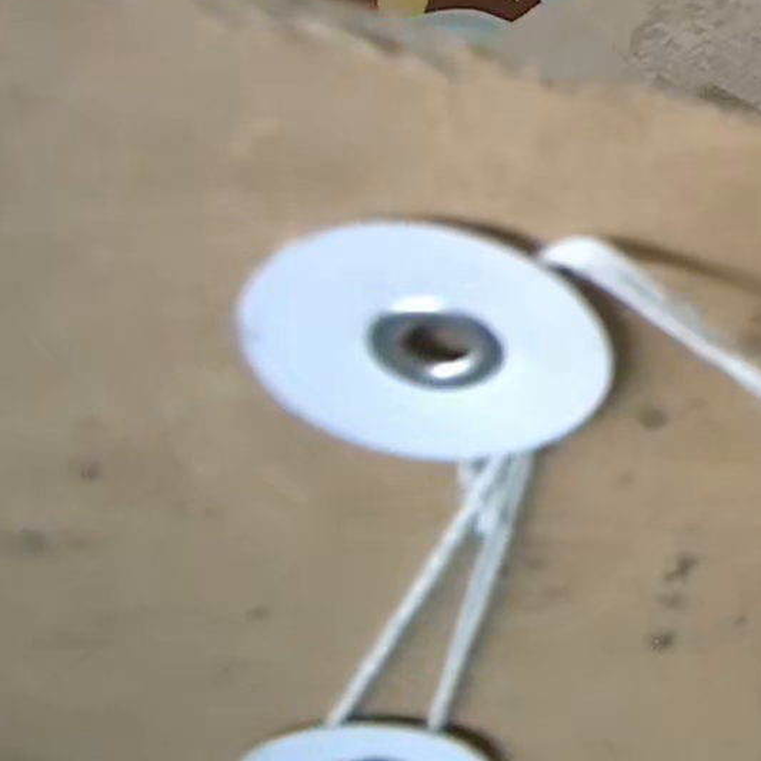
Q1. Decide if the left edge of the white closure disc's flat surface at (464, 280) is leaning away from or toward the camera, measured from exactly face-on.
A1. away

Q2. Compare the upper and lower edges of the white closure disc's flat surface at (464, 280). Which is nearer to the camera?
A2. upper

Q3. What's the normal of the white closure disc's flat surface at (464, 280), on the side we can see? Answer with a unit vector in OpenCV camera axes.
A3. (-0.36, 0.70, -0.61)

